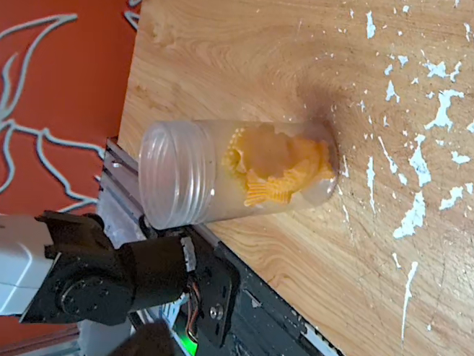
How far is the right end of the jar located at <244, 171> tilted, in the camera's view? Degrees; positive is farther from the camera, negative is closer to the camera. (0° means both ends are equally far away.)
33

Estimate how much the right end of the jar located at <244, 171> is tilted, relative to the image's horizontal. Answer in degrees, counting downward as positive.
-4

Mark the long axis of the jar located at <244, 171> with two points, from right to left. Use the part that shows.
<337, 165> and <138, 178>

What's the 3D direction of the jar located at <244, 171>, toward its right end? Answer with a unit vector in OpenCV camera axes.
x=0.86, y=-0.03, z=0.51

